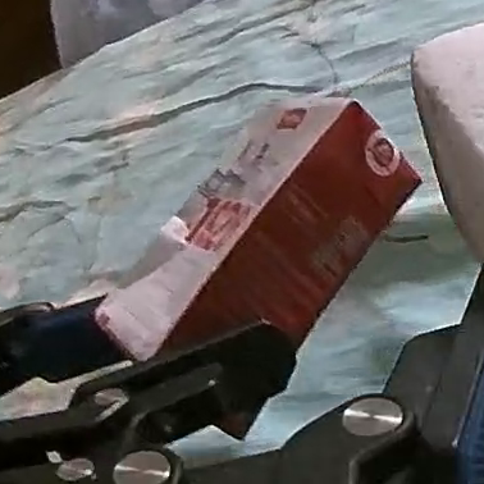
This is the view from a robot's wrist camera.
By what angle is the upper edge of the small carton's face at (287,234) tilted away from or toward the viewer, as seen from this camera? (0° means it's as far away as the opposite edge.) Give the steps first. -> Normal (right, down, forward): x=0.25, y=0.08, z=-0.96
Result: 4° toward the viewer
